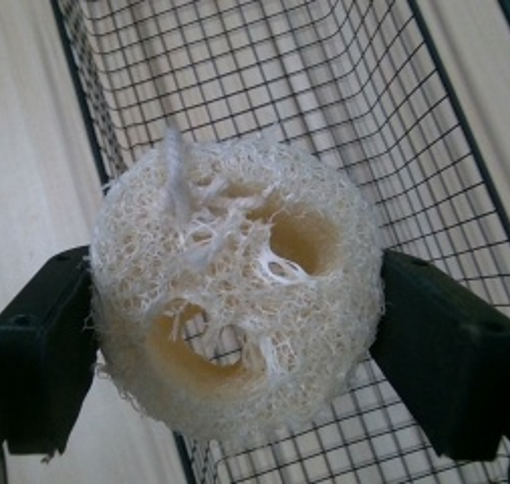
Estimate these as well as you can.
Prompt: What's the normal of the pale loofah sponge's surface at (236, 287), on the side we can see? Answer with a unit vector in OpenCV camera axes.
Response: (0.15, 0.01, -0.99)

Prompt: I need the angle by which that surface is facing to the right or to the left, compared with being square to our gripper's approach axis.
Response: 0°.

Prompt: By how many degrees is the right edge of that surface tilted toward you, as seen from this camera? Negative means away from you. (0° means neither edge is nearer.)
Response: -6

